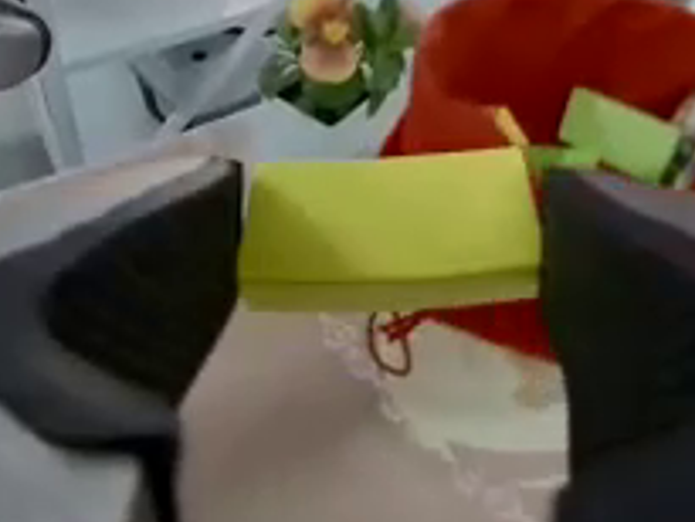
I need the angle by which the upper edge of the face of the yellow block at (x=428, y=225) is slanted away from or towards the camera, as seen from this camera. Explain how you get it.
Normal (right, down, forward): (-0.15, -0.28, -0.95)
Result: 19° away.

